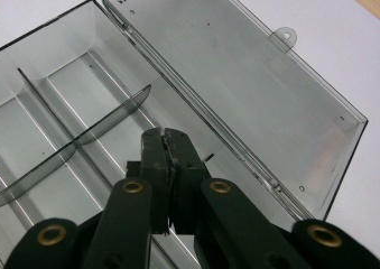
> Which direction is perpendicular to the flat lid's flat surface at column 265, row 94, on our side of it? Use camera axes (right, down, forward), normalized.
x=0.27, y=-0.30, z=-0.91
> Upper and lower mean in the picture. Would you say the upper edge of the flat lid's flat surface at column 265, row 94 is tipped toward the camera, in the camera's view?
No
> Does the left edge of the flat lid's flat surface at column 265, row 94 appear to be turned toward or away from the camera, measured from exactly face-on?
Toward
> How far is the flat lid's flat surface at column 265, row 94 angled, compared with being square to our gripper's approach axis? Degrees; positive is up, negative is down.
35
